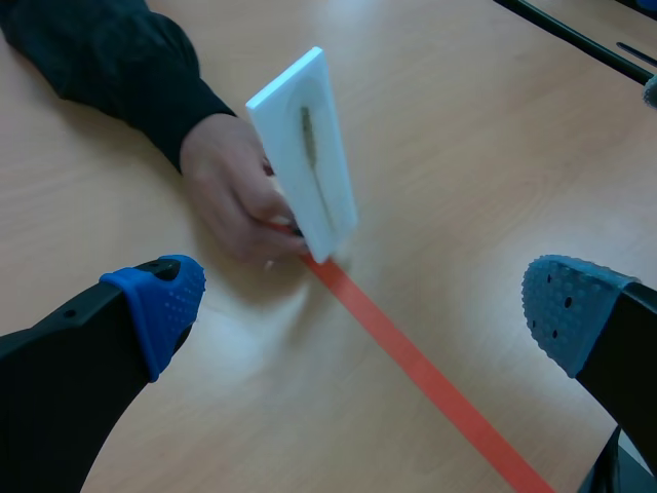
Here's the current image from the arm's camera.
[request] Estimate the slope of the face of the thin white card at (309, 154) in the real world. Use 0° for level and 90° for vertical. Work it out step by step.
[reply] Normal (right, down, forward): [0.75, 0.41, -0.51]
Up: [0.14, -0.55, -0.83]
Result: 73 deg
